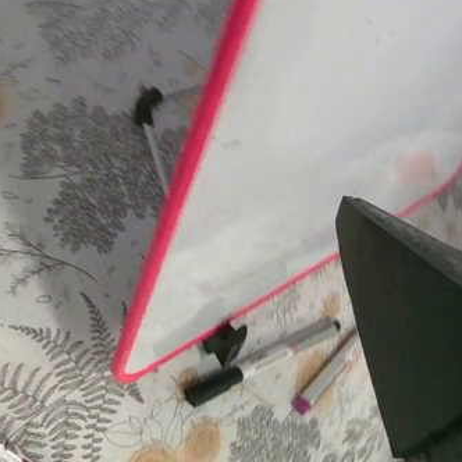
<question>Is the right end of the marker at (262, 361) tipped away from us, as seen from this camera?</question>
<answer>Yep.</answer>
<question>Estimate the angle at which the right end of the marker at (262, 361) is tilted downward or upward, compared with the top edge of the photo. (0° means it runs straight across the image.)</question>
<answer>Upward by 28 deg.</answer>
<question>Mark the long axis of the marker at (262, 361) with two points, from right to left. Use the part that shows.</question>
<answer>(338, 321) and (186, 400)</answer>
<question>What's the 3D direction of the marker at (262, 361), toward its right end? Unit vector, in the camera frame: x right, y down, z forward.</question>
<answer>[0.72, -0.23, 0.65]</answer>
